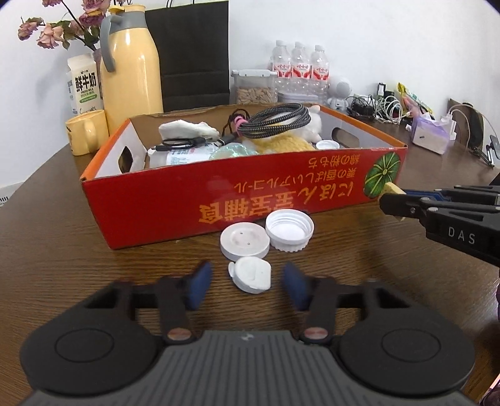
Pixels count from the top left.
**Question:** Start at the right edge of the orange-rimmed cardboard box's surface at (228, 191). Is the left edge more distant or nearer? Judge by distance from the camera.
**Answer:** Nearer

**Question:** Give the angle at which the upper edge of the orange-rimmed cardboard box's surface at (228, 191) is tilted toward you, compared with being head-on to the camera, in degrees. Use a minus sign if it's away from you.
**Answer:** 34

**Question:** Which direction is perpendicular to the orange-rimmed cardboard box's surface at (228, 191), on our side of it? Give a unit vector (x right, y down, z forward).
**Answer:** (0.30, 0.58, -0.76)

